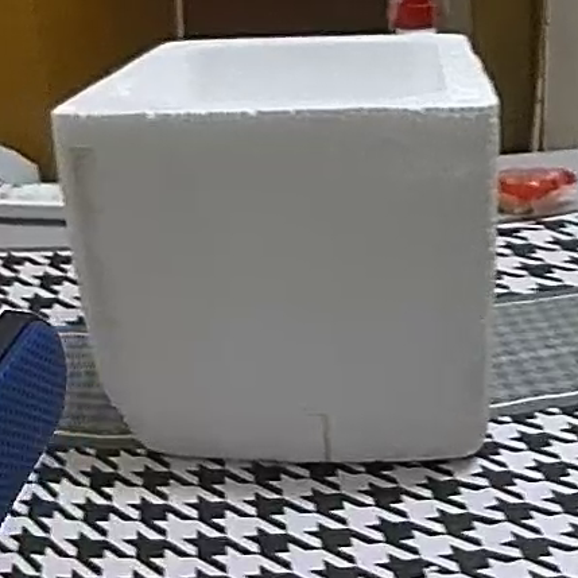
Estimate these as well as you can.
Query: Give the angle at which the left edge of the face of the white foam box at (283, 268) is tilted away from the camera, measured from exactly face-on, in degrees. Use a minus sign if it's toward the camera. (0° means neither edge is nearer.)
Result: 5
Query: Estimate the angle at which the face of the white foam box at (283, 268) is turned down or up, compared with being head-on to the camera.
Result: 24° down
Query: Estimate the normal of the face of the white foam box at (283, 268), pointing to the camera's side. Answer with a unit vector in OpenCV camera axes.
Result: (-0.08, 0.43, -0.90)
